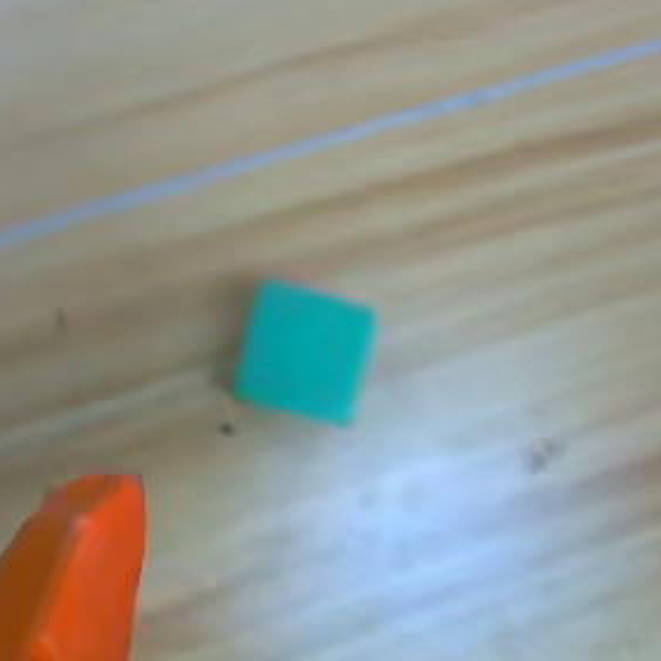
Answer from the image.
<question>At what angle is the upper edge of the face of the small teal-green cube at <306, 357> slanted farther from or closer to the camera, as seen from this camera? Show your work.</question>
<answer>Normal (right, down, forward): x=0.12, y=-0.04, z=-0.99
Result: 0°</answer>
